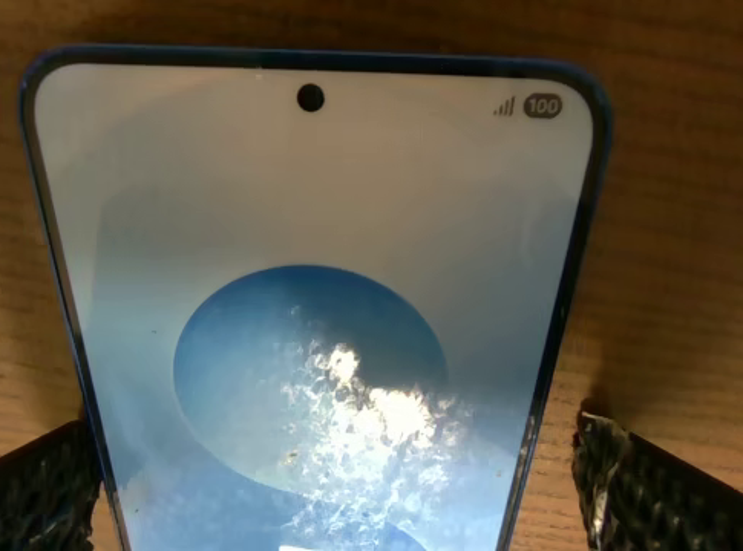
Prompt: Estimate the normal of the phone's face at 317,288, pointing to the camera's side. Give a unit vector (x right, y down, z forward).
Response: (0.03, 0.38, -0.93)

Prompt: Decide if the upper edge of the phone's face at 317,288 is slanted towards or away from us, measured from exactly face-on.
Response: Towards

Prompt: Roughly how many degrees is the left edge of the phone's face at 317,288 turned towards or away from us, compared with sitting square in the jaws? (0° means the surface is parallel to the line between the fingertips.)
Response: 1 deg away

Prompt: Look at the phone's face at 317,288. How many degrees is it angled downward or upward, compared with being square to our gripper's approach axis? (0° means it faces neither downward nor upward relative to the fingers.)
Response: 4 deg up

